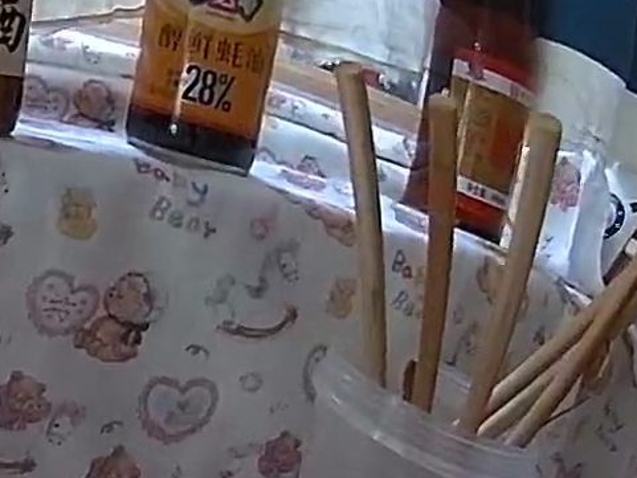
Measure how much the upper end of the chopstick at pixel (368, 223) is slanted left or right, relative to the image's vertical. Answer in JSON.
{"direction": "left", "degrees": 4}
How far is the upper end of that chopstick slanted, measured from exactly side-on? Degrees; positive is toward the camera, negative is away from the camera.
38
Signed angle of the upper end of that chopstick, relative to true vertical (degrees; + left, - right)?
17
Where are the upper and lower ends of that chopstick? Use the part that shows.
(348, 62) and (372, 385)
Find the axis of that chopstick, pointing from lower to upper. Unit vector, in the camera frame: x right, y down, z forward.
(-0.06, -0.79, -0.60)
